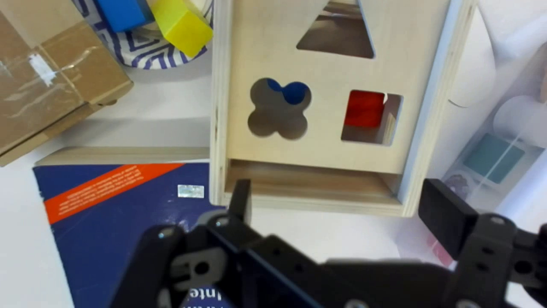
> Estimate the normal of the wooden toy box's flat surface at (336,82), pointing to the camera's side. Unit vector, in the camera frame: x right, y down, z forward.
x=0.05, y=0.34, z=-0.94
